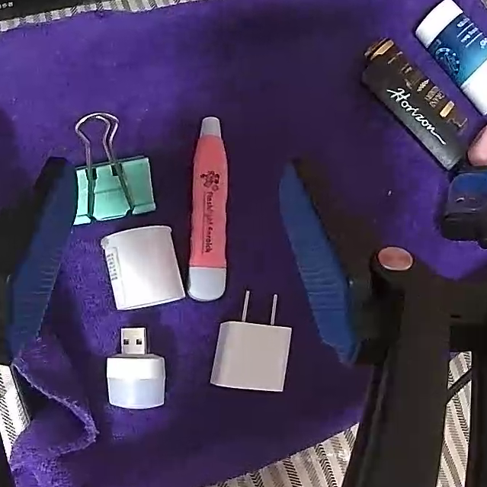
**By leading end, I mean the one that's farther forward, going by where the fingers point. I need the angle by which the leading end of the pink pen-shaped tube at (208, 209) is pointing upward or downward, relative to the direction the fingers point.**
up by 38°

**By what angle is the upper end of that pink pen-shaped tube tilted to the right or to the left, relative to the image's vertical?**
right by 2°

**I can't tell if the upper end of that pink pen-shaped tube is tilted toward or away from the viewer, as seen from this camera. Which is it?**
away

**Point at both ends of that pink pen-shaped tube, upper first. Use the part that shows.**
(211, 116) and (205, 300)

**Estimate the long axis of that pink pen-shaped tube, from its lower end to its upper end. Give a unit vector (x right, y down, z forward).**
[0.00, -0.98, 0.22]

